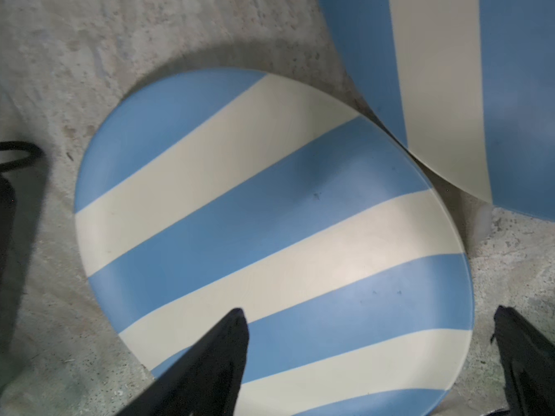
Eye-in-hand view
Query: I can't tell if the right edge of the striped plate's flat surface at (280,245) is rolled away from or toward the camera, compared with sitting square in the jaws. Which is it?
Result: Toward the camera
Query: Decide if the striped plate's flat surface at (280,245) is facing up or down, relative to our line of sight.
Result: Down
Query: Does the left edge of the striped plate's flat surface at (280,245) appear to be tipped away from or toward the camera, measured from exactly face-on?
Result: Away from the camera
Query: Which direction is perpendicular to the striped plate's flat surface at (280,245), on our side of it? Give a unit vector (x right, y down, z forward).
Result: [-0.43, 0.41, -0.81]
